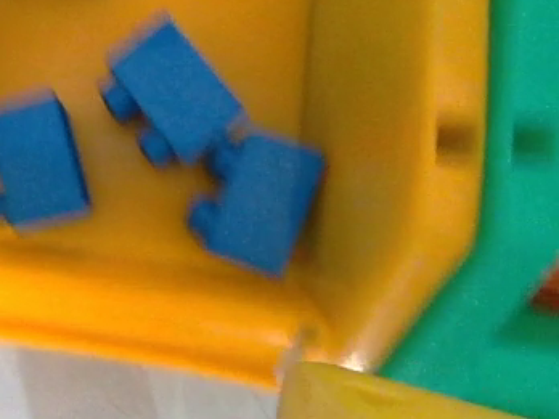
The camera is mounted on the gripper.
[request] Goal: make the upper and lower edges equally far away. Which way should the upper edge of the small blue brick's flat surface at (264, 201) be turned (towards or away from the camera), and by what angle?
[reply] turn it 1 degree towards the camera
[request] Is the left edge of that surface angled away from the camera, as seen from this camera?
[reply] no
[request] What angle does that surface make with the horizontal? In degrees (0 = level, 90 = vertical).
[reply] 2 degrees
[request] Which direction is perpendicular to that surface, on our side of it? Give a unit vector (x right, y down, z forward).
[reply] [0.19, -0.01, -0.98]
